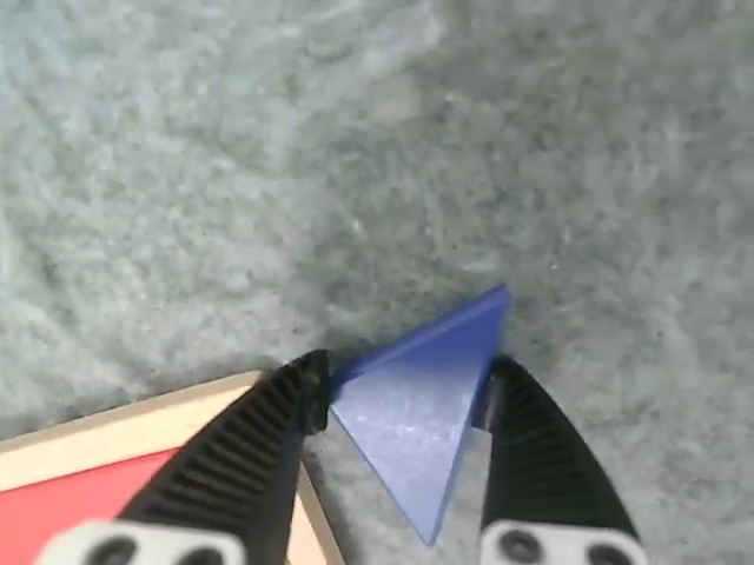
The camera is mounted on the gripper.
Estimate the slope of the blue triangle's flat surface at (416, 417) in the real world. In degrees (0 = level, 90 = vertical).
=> 6°
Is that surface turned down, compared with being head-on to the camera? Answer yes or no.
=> yes
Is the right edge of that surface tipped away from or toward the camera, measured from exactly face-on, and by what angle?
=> 4° toward the camera
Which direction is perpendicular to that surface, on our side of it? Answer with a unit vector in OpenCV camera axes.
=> (-0.13, 0.21, -0.97)
